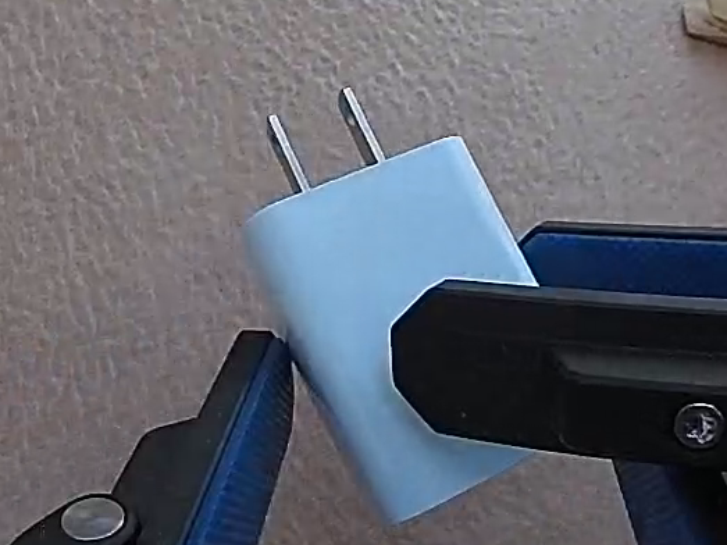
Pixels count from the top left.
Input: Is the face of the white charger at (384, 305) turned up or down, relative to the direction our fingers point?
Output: up
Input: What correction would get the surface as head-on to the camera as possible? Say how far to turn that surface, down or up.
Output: turn it 1 degree down
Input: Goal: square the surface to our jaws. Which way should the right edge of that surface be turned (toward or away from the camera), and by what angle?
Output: turn it 9 degrees toward the camera
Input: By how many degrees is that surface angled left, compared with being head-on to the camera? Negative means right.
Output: -6
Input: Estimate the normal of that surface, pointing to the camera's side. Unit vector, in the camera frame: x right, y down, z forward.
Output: (0.08, -0.05, -1.00)
